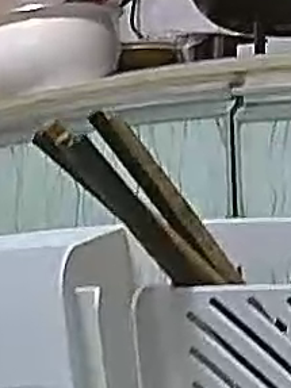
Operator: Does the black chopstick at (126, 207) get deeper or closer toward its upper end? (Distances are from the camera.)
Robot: Closer
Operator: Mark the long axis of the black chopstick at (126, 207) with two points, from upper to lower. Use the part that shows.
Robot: (43, 125) and (209, 291)
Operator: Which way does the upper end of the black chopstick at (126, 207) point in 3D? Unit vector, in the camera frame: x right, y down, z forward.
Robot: [-0.66, -0.71, -0.25]
